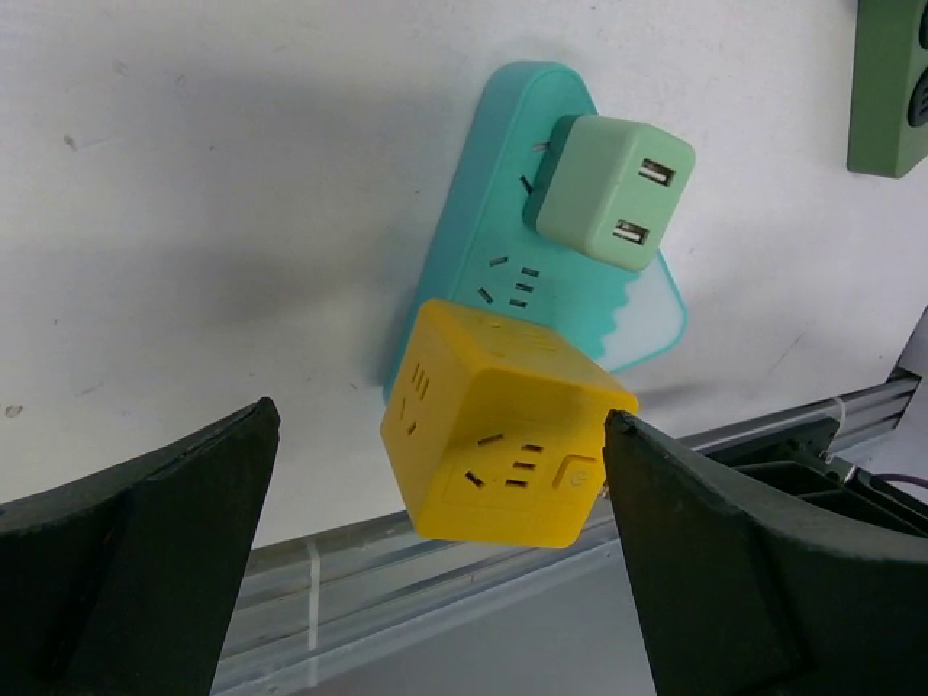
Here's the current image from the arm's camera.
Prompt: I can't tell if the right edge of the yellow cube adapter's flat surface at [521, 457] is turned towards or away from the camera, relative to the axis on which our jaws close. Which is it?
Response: away from the camera

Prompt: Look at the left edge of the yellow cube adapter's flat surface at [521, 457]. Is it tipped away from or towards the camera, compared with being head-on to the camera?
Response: towards the camera

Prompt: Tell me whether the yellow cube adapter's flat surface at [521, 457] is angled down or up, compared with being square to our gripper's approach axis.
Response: up

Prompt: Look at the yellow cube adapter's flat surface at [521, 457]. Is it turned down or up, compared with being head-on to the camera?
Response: down

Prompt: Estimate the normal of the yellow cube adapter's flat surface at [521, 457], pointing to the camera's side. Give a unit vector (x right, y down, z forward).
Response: (0.29, 0.37, -0.88)

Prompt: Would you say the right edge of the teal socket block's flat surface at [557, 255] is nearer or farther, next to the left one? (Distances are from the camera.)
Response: farther

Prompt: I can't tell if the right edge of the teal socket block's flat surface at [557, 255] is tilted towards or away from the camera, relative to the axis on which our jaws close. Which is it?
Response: away from the camera

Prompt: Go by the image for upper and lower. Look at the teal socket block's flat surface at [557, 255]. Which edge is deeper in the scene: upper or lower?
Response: the lower edge

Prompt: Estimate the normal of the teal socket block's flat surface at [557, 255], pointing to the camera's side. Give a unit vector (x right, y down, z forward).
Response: (0.36, 0.42, -0.84)

